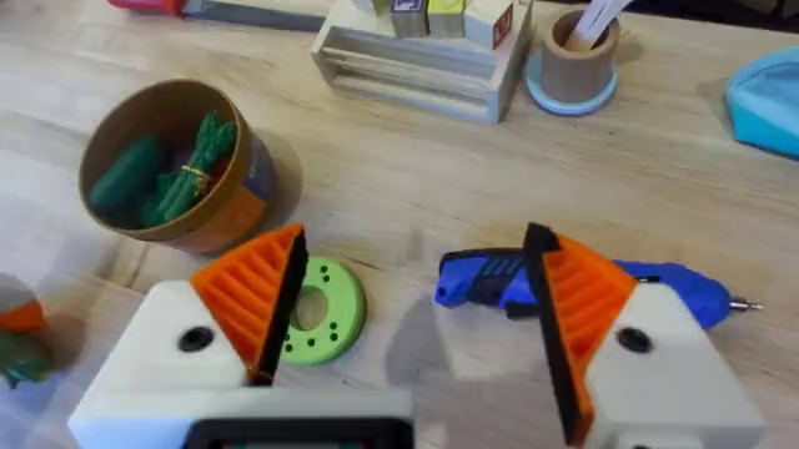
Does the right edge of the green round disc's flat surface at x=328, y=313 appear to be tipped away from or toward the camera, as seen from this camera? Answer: Toward the camera
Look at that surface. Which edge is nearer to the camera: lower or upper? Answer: The lower edge
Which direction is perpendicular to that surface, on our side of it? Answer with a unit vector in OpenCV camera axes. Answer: x=-0.19, y=-0.34, z=-0.92
